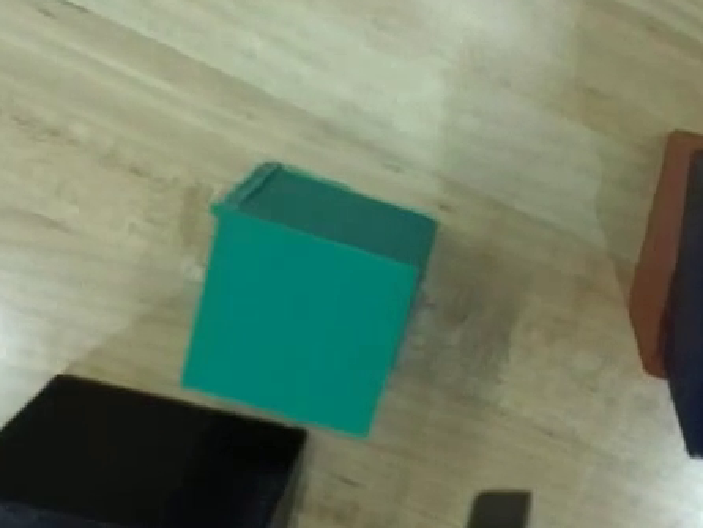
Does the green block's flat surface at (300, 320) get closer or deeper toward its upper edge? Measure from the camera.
Closer
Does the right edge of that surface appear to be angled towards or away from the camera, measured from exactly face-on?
Towards
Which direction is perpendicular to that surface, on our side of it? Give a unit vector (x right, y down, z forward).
[-0.18, 0.26, -0.95]
